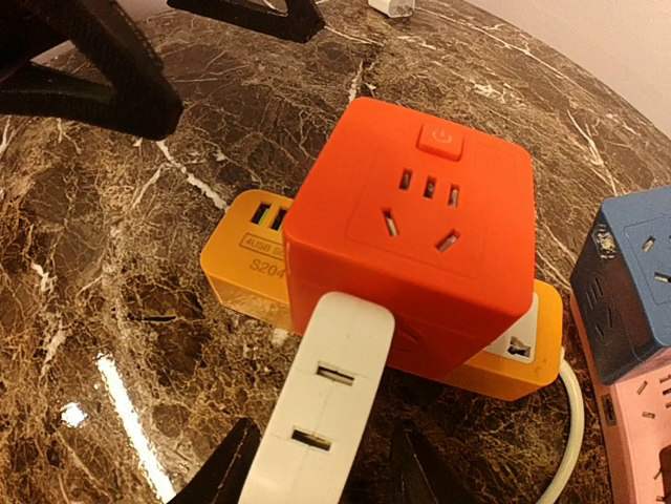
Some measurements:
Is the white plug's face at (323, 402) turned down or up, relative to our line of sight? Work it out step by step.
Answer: Normal (right, down, forward): x=0.06, y=-0.55, z=-0.83
Result: up
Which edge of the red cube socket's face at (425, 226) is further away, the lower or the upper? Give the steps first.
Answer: Normal (right, down, forward): x=0.04, y=-0.53, z=-0.85
Result: the upper edge
